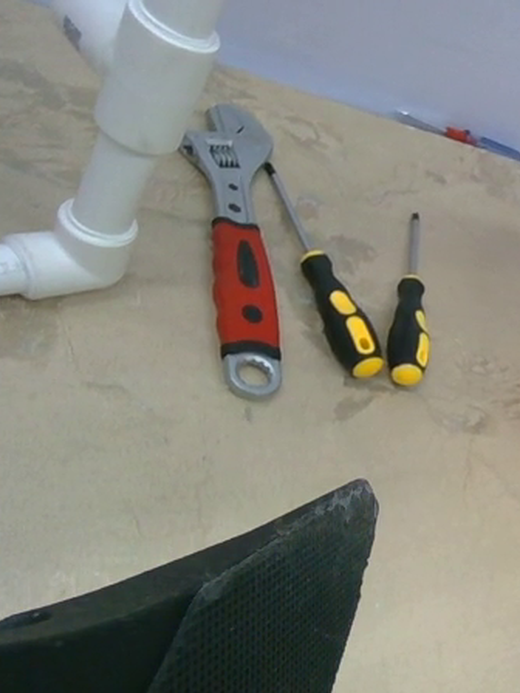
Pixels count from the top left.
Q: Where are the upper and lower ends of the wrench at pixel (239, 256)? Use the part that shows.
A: (221, 103) and (257, 398)
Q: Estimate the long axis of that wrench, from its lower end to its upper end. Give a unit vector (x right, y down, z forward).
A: [-0.09, -0.80, 0.59]
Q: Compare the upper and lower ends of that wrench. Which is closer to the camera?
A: the lower end
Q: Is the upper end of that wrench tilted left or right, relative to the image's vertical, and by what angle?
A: 7° left
